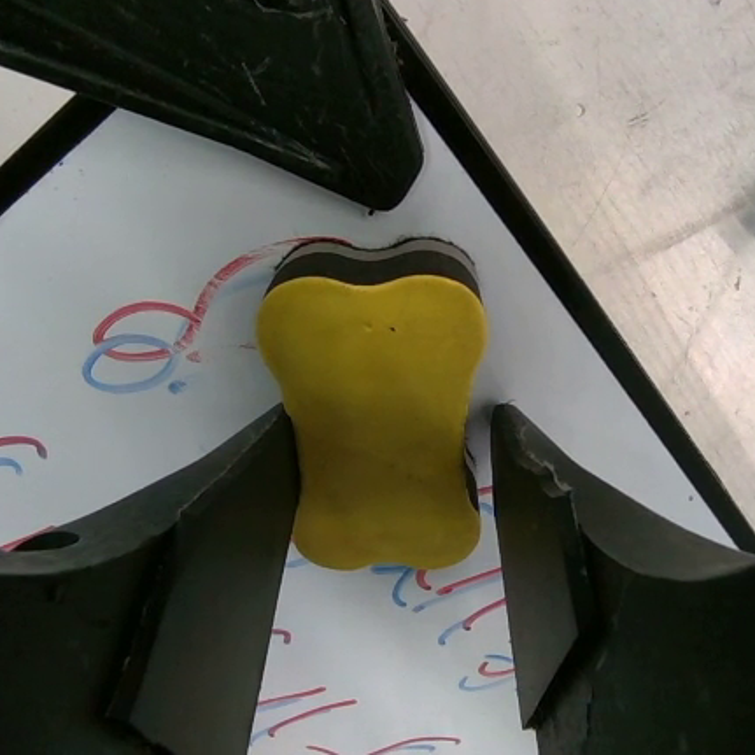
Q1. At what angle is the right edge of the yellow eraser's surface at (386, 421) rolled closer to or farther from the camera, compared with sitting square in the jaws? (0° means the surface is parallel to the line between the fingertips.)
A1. 1 deg farther

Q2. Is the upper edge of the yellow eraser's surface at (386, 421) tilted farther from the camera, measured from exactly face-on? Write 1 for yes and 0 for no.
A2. 0

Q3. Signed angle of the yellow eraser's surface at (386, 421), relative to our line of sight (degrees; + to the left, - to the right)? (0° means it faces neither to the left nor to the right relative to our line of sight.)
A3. 2

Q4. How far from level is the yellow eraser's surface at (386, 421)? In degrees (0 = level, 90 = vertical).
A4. 22 deg

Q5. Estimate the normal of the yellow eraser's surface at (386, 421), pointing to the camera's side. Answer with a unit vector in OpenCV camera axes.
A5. (-0.04, 0.52, -0.85)

